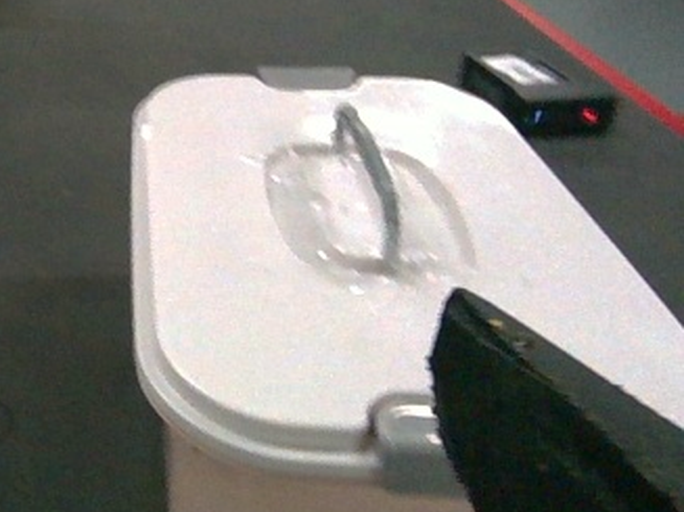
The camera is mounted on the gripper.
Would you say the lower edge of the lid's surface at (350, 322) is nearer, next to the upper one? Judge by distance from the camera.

yes

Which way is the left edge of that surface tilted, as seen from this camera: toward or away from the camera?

toward the camera

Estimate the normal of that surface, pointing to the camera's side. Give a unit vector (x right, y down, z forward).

x=0.17, y=-0.81, z=-0.56

